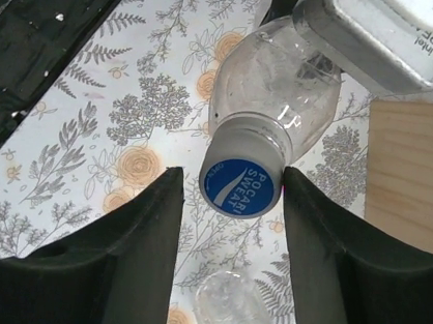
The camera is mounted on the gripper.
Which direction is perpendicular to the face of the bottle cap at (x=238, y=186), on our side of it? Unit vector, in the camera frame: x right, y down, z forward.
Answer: (-0.22, 0.50, -0.84)
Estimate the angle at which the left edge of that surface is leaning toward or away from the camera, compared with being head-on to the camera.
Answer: 12° away
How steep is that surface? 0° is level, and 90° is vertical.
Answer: 33°
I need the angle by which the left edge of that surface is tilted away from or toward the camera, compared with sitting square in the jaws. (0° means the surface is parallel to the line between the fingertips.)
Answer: 10° away
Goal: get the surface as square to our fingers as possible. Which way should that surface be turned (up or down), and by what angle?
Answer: turn it 25° down
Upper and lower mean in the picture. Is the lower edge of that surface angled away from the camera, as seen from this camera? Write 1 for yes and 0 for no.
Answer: 1
